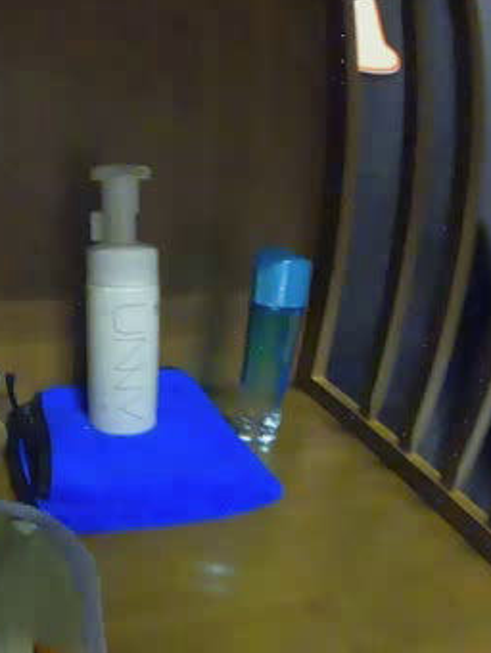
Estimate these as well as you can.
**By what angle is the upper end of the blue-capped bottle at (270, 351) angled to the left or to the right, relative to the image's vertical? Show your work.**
Ends: upper (287, 249); lower (247, 451)
Result: 11 deg to the right

